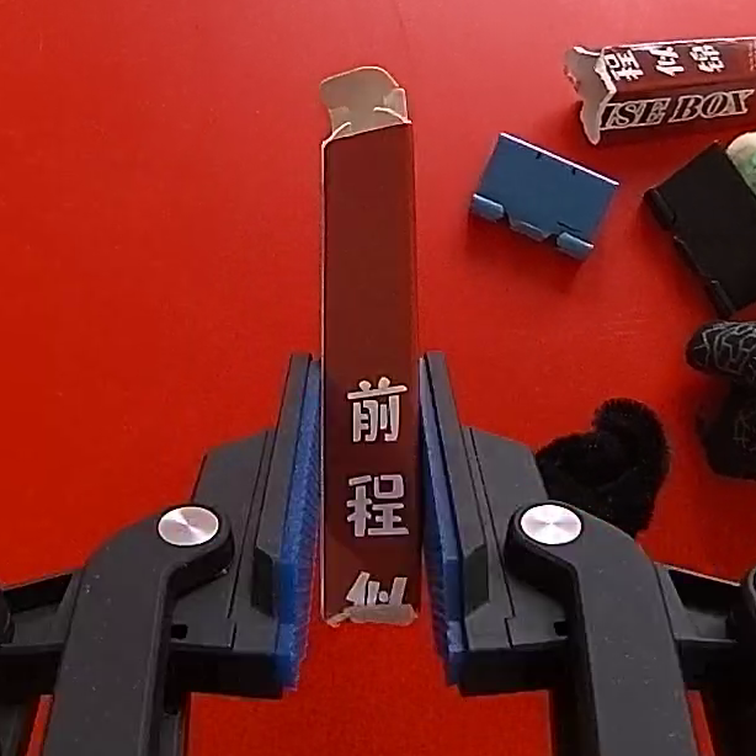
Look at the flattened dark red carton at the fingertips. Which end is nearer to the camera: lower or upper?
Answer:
Lower.
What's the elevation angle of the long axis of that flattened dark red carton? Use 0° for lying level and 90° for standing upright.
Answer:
2 degrees.
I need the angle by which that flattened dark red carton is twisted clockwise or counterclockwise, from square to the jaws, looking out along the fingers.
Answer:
CCW by 1 degree.
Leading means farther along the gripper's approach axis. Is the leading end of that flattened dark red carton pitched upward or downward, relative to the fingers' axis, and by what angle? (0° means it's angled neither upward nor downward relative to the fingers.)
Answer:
Up by 48 degrees.
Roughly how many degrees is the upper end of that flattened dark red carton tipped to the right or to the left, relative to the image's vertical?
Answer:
Left by 1 degree.
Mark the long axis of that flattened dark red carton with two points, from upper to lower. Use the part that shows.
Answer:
(366, 67) and (375, 628)
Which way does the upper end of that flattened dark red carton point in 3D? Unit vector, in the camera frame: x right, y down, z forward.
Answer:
[-0.02, -0.97, 0.22]
